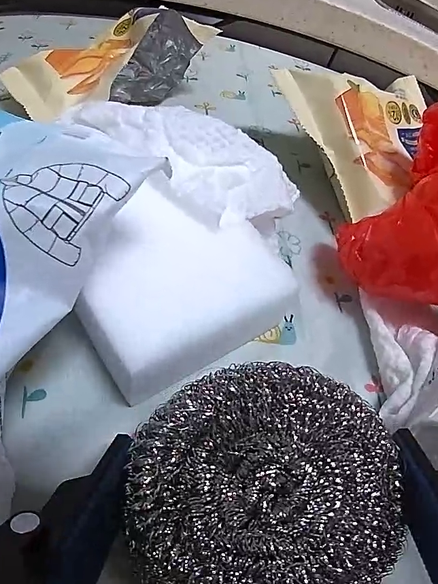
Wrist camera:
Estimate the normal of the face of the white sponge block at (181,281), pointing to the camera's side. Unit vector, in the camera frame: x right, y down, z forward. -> x=0.24, y=-0.54, z=-0.80
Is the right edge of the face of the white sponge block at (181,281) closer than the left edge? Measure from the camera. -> nope
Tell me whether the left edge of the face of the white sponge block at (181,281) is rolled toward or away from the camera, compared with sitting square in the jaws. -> toward
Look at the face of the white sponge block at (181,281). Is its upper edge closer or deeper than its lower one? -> deeper
